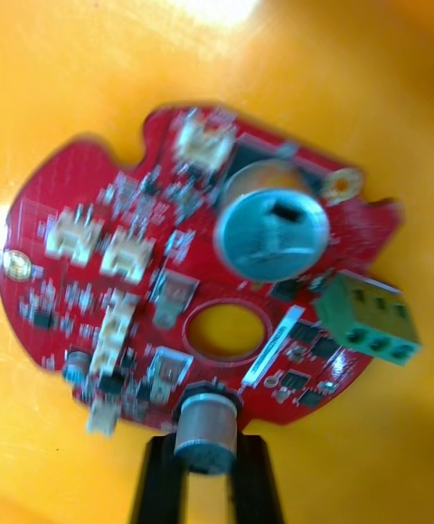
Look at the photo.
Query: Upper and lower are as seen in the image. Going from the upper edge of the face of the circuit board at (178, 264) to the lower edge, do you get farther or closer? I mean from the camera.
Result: farther
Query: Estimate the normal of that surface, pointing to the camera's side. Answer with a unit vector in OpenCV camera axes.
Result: (-0.04, 0.44, -0.90)
